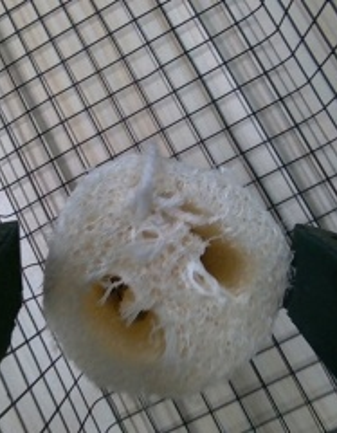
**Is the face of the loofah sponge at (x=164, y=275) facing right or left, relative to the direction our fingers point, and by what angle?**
0 deg.

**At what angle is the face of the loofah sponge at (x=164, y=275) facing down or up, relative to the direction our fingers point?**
11 deg up.

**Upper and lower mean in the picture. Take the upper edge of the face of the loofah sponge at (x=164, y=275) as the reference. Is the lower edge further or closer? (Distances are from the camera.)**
Further.

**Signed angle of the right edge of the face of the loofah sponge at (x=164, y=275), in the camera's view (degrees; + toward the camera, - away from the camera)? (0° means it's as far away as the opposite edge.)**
-7

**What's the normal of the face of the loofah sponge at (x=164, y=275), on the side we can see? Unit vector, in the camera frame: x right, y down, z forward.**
[0.13, 0.12, -0.98]

